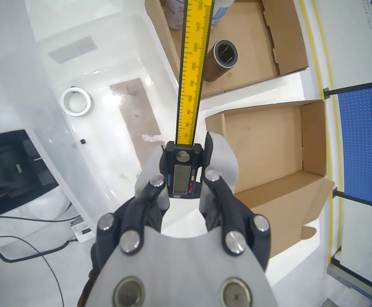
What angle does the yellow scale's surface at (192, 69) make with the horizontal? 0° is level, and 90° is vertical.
30 degrees.
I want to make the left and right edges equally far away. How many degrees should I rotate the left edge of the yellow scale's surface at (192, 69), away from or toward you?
Turn it 4 degrees away from me.
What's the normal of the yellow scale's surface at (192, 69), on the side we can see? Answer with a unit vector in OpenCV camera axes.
x=0.03, y=0.57, z=-0.82
